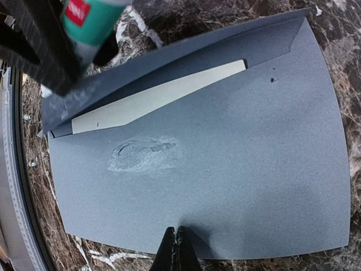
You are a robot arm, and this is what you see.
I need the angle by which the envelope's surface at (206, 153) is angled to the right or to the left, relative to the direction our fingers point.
Left by 29°.
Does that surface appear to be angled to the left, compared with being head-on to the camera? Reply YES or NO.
YES
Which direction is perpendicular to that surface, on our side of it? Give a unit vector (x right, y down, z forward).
x=-0.44, y=0.01, z=-0.90
